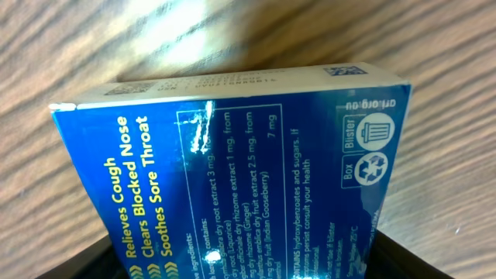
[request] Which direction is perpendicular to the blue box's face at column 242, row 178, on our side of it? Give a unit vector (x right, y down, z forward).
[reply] (-0.01, 0.35, -0.94)
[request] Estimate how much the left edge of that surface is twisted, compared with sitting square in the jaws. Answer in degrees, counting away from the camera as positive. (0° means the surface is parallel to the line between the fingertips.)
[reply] 1
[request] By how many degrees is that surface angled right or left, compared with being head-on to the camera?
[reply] Left by 2 deg
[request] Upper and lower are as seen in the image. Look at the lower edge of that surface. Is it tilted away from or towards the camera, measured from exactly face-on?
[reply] Away
